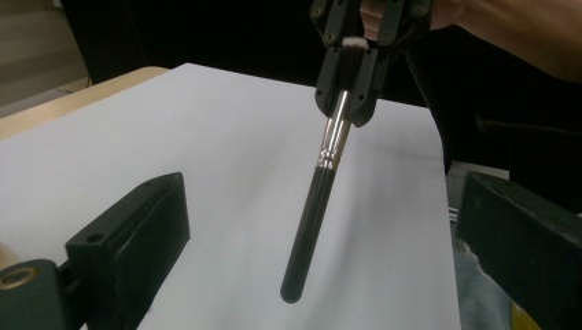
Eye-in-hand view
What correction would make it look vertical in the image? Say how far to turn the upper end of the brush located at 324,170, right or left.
turn it left by 14 deg
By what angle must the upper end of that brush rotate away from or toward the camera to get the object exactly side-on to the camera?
turn it toward the camera by 10 deg
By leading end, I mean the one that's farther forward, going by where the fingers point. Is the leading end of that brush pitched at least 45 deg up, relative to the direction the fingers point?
yes
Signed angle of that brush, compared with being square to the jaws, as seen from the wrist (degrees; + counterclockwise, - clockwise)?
-17
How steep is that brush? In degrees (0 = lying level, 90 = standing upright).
46 deg
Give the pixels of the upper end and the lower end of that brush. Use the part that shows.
359,37 and 290,303
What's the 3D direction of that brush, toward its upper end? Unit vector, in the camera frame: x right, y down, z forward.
x=0.26, y=-0.96, z=0.13
